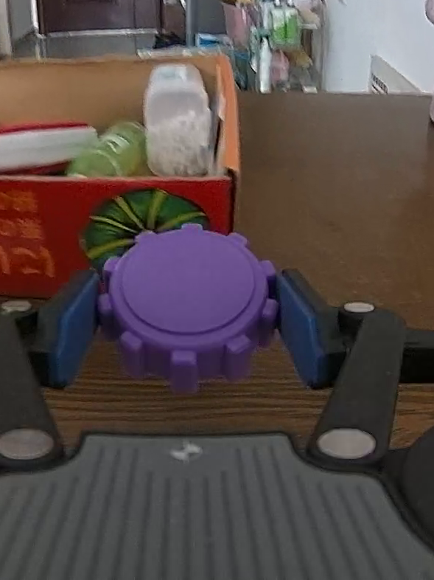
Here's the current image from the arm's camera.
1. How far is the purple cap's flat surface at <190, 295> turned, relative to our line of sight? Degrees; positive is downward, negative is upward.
-41
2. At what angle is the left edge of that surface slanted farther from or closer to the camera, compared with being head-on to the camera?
Closer by 1 degree.
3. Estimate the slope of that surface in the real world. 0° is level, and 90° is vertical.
12 degrees.
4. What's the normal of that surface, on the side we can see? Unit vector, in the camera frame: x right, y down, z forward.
[0.05, -0.66, -0.75]
